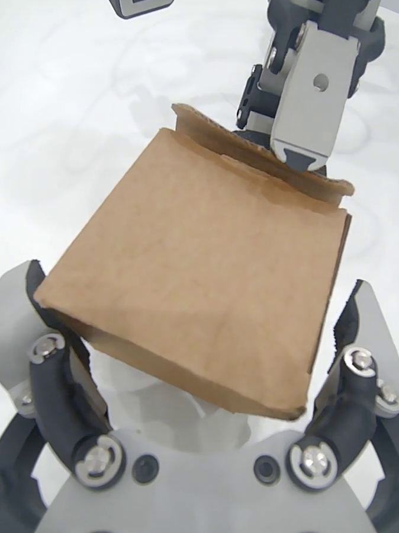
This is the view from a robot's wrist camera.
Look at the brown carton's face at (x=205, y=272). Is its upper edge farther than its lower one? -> Yes
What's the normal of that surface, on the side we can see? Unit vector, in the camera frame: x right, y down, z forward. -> [0.13, -0.45, -0.88]
